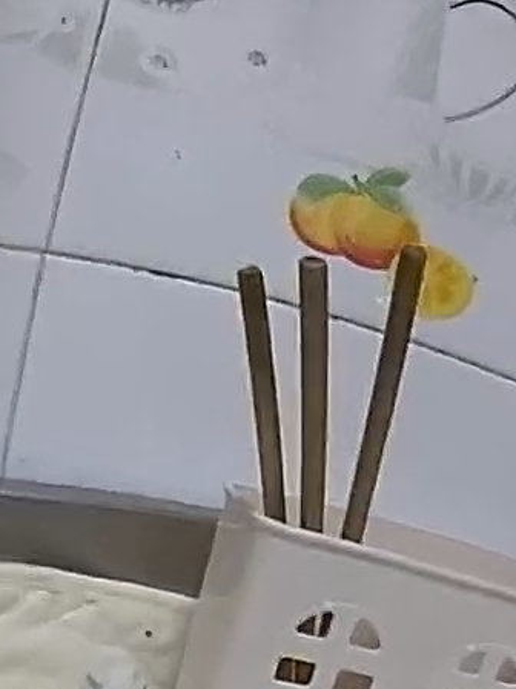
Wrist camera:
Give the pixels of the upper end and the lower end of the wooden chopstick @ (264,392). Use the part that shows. (250,265) and (276,521)
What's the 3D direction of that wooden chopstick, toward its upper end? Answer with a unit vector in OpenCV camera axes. x=-0.08, y=-0.91, z=-0.42
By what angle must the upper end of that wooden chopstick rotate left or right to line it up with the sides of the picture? Turn it 6 deg right.
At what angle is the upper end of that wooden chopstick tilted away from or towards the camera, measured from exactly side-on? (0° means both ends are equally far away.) 28 deg towards.
